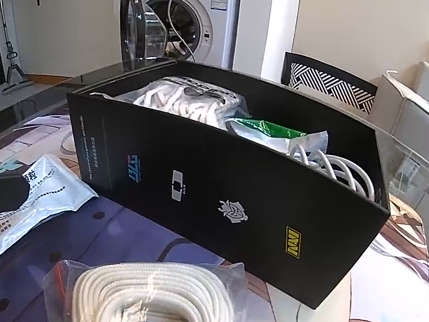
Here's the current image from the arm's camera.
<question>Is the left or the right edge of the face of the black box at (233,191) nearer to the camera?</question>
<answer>the right edge</answer>
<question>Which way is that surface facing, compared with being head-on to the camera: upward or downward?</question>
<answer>downward</answer>
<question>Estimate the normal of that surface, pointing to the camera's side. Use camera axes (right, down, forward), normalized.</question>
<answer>[-0.43, 0.40, -0.81]</answer>
